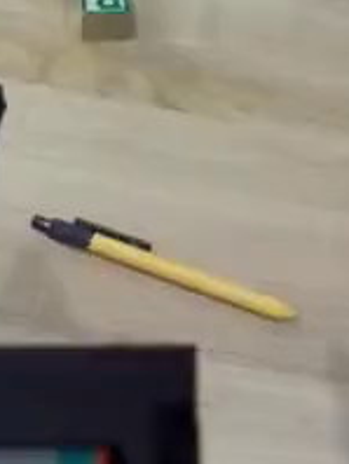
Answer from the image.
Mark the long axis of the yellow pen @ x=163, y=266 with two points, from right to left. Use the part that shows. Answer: x=294, y=319 and x=34, y=215
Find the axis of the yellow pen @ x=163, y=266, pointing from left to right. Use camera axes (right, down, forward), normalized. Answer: [0.93, 0.36, -0.02]
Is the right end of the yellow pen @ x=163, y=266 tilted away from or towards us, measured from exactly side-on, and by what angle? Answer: Towards by 1 degree.
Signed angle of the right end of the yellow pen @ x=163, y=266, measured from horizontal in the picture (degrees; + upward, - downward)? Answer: -22
